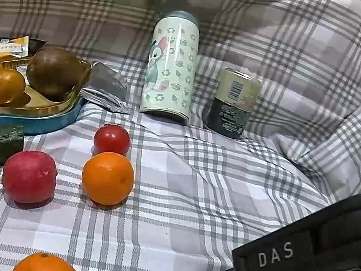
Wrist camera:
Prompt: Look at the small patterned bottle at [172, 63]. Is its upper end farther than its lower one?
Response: Yes.

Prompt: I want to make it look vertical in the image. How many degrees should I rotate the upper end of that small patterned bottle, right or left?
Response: Turn it 9° left.

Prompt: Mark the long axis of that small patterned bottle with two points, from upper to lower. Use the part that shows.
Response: [180, 10] and [163, 117]

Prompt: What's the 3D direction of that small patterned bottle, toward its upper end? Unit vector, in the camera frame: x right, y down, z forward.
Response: x=0.16, y=-0.96, z=0.25

